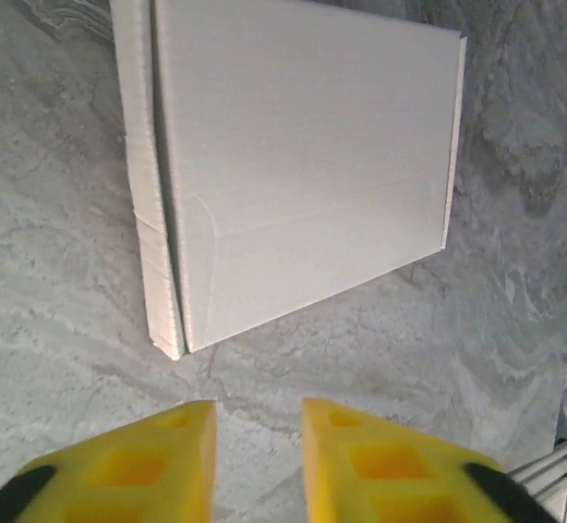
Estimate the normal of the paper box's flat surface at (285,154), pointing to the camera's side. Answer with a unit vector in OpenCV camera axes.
x=0.69, y=0.19, z=-0.70
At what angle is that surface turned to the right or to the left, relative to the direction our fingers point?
Right by 41 deg
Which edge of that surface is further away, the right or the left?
Right
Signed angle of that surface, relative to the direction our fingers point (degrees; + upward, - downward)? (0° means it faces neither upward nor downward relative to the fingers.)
11
